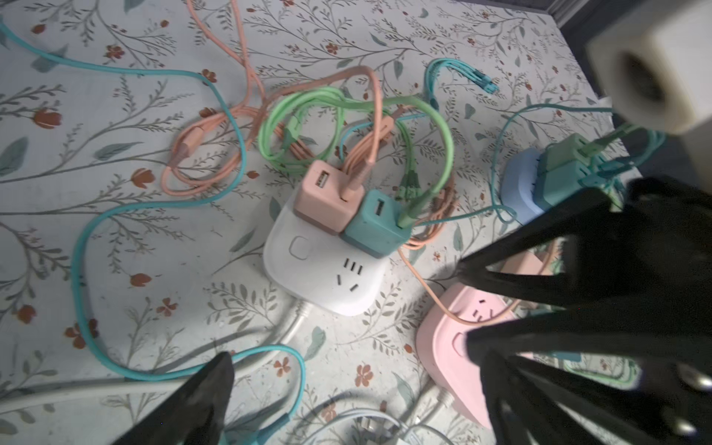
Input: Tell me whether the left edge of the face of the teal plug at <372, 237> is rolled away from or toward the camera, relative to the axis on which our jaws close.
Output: Away.
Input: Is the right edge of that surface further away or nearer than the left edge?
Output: Nearer.
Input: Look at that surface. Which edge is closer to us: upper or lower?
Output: Upper.
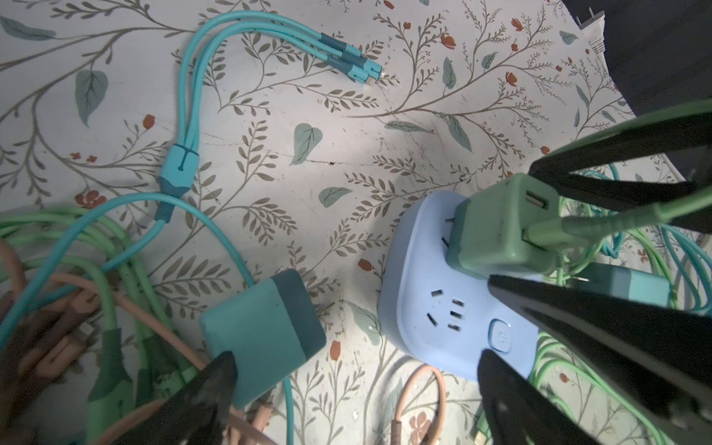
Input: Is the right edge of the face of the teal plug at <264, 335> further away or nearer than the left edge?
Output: Further away.
